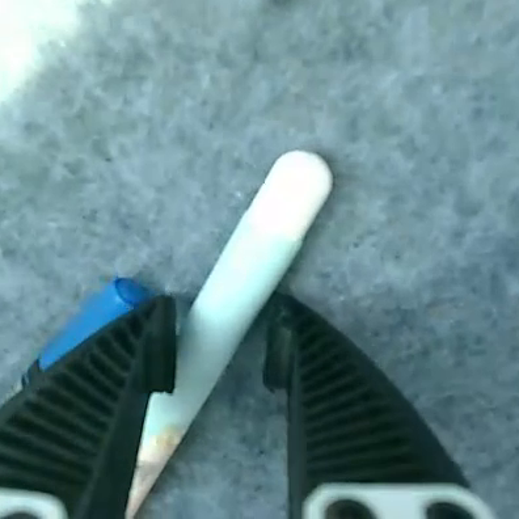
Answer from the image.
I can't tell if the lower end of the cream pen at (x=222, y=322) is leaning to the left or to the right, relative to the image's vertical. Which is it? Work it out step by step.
Ends: lower (x=123, y=516); upper (x=310, y=150)
Result: to the left
